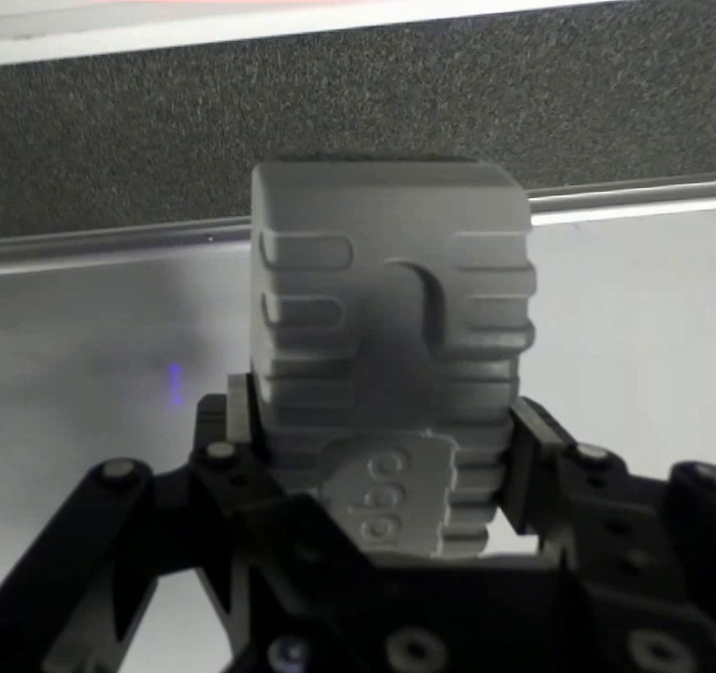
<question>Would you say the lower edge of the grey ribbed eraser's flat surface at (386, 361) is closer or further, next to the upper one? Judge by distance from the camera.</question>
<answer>Further</answer>
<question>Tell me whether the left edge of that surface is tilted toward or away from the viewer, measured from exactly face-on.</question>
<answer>Toward</answer>
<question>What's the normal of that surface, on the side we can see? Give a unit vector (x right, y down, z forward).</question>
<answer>(0.21, 0.29, -0.93)</answer>
